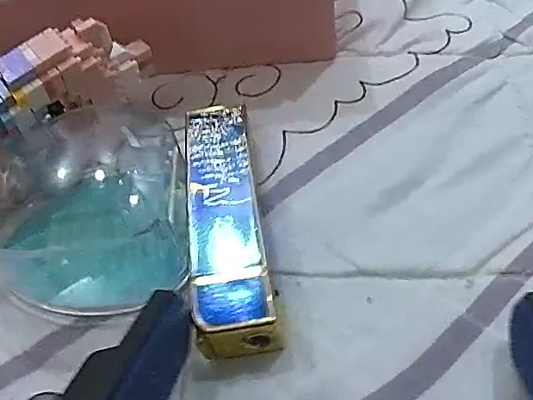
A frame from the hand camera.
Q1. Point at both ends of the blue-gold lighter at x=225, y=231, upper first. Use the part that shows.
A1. x=215, y=106 and x=239, y=356

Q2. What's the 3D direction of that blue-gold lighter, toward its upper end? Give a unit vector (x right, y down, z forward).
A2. x=-0.12, y=-0.75, z=0.65

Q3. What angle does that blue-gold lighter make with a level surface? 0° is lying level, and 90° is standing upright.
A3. 1°.

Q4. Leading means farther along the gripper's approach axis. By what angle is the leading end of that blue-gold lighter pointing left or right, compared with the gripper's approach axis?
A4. 15° left.

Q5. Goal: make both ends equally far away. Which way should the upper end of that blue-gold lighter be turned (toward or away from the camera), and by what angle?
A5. Turn it 40° toward the camera.

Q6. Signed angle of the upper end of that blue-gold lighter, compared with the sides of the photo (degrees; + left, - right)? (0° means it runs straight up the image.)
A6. 6

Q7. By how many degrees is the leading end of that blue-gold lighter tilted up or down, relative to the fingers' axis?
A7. 32° up.

